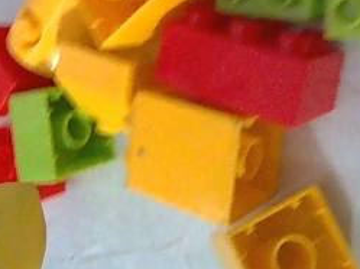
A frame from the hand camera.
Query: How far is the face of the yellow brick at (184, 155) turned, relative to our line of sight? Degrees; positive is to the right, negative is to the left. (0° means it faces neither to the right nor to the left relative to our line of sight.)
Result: -36
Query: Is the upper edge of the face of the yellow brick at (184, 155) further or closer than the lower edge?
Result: Closer
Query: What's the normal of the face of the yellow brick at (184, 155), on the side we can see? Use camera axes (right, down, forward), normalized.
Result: (-0.58, 0.20, -0.79)
